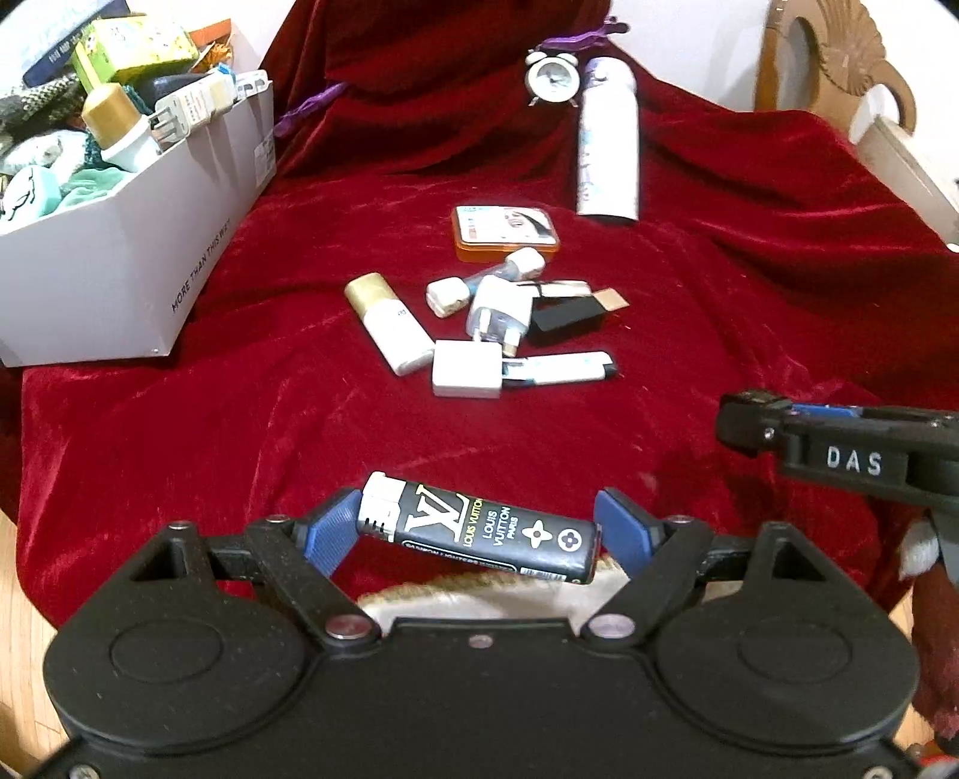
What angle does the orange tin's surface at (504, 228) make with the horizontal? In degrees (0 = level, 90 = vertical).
6°
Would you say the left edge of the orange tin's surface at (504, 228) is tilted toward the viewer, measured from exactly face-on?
yes
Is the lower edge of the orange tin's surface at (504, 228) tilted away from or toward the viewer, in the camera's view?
toward the viewer
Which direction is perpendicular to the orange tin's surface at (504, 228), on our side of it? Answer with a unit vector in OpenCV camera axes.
[0.13, -0.50, -0.86]
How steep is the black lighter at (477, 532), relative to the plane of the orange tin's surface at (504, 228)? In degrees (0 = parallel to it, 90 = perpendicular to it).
7°
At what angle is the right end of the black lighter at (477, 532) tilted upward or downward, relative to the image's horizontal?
15° downward
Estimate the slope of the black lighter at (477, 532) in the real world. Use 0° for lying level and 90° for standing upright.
5°
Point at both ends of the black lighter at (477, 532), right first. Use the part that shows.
(597, 560) and (358, 497)
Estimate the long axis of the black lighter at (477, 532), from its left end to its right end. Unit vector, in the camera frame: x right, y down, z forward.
[0.96, 0.23, -0.13]
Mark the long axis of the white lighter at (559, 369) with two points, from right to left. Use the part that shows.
(616, 364) and (502, 374)
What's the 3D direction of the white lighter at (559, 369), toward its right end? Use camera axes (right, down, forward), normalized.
[0.98, -0.09, 0.20]
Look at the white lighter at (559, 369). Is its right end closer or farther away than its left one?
farther away
